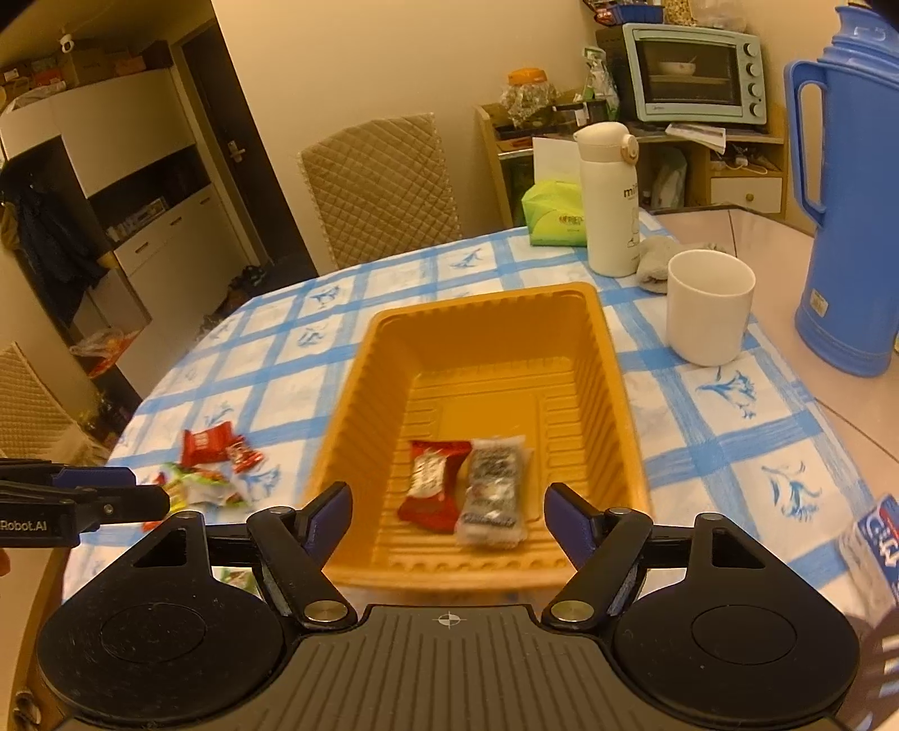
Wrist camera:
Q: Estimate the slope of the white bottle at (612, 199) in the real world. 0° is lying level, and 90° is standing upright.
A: 88 degrees
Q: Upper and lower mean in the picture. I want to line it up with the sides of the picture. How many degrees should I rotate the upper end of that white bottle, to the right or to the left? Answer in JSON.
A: {"turn": "right", "degrees": 3}
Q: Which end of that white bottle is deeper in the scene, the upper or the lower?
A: Lower
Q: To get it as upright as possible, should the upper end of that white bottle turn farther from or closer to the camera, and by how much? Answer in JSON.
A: {"turn": "closer", "degrees": 1}
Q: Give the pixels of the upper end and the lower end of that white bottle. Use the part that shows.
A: (605, 122) and (614, 277)
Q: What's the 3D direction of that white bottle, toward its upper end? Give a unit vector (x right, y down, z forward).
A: [-0.21, -0.76, -0.61]
